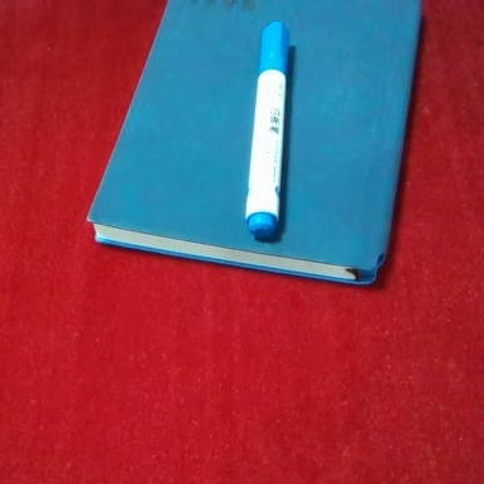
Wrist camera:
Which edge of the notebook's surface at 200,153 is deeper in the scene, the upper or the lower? The upper edge.
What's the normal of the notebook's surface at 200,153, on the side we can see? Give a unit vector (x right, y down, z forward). x=0.01, y=-0.56, z=-0.83
